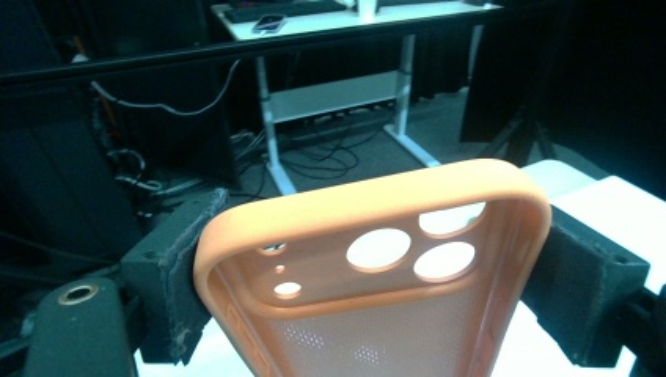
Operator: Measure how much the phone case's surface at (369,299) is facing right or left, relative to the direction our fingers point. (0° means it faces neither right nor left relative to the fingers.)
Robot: right by 4 degrees
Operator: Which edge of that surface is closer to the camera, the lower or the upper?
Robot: upper
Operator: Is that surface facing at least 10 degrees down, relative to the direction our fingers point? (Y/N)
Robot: Y
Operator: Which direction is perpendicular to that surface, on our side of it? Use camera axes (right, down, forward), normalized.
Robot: [0.06, 0.59, -0.81]
